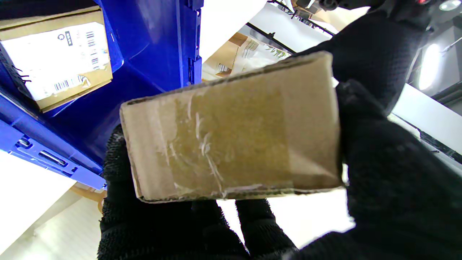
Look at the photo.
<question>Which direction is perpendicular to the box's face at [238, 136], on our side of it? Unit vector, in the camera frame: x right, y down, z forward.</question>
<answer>(-0.27, 0.13, -0.95)</answer>
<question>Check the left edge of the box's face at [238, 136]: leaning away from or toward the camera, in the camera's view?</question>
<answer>away</answer>
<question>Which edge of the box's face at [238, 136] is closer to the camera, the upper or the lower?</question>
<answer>upper</answer>
